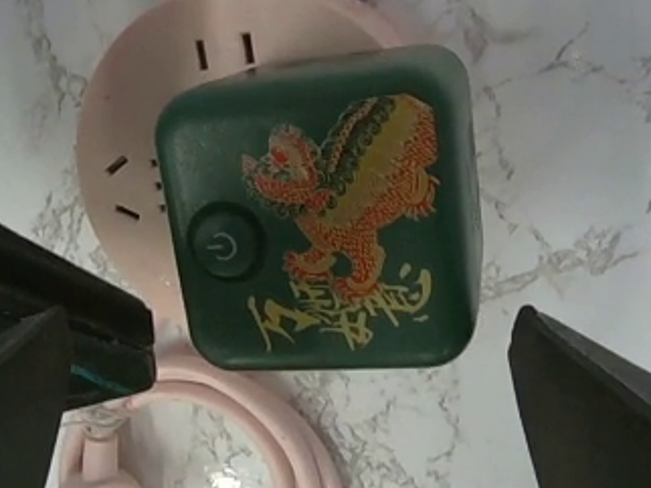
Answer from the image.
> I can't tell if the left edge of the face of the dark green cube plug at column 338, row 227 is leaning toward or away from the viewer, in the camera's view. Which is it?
Away from the viewer
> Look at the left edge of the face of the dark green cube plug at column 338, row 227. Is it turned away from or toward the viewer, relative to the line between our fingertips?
Away from the viewer
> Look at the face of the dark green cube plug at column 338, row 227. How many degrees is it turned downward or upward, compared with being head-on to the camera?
Downward by 17°
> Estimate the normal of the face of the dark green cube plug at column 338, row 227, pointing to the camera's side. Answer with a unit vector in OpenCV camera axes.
x=-0.20, y=0.30, z=-0.93
